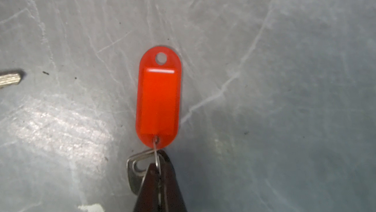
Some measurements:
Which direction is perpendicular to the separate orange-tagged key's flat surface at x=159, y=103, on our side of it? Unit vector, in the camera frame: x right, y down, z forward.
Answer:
x=0.16, y=0.21, z=-0.96
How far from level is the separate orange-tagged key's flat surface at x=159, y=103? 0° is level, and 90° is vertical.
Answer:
1 degree.
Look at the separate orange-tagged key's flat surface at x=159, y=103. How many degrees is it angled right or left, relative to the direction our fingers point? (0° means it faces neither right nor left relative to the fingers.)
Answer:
0 degrees.
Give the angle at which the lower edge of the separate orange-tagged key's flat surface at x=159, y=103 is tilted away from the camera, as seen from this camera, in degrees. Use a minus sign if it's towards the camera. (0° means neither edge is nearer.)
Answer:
12
